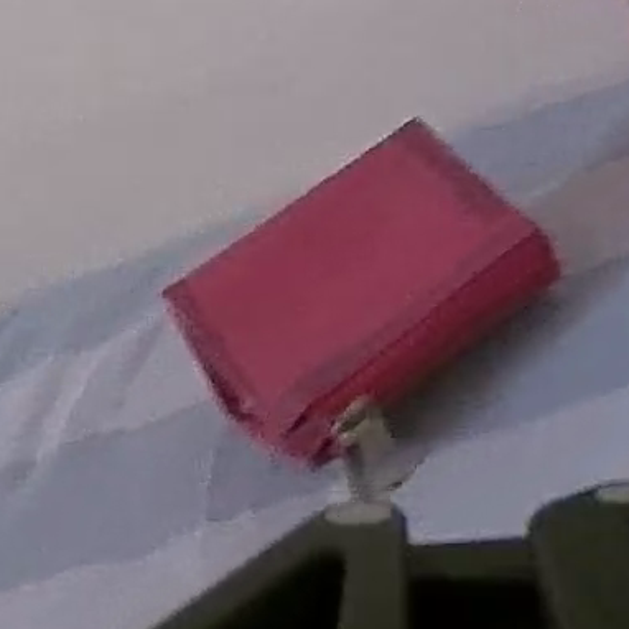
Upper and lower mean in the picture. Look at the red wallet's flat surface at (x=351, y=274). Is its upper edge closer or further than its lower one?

further

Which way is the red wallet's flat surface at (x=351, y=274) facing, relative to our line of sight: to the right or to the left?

to the left

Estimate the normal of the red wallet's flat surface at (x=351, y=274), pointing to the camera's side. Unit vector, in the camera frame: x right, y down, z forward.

[-0.23, -0.57, -0.79]

